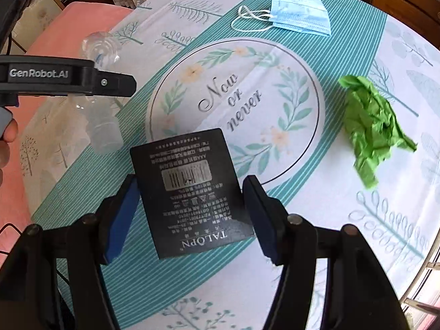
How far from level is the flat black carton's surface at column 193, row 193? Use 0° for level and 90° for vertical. 23°
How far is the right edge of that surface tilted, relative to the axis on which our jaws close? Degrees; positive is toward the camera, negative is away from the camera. 0
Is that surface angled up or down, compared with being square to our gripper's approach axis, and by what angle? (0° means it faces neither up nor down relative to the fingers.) 32° up
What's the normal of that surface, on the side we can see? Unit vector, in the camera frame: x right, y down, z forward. (0.15, -0.11, -0.98)
